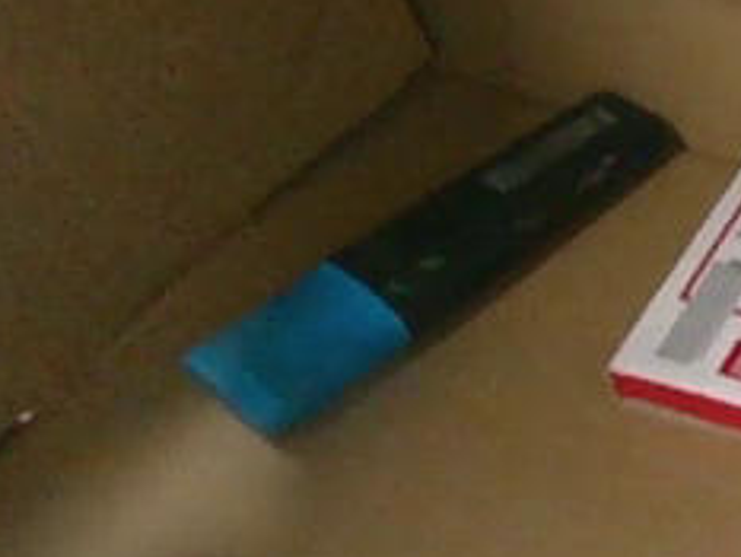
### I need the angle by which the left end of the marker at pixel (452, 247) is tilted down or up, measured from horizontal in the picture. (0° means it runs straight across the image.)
down by 34 degrees

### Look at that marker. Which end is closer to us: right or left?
left

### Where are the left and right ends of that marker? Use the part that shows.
(222, 404) and (656, 108)

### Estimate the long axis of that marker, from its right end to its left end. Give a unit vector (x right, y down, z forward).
x=-0.77, y=0.60, z=-0.21

